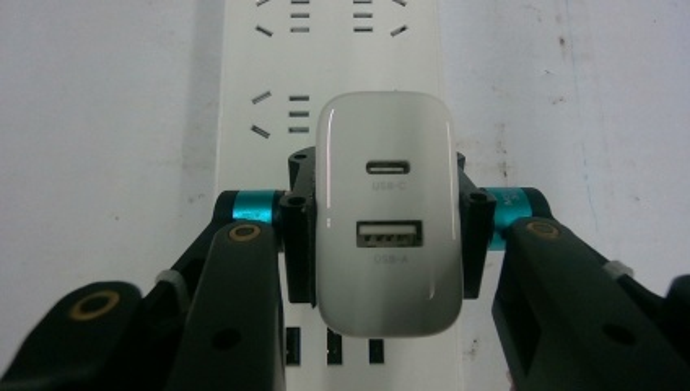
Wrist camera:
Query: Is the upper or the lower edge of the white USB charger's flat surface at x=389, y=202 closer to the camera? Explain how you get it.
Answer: Normal (right, down, forward): (-0.06, -0.16, -0.98)
Result: Lower
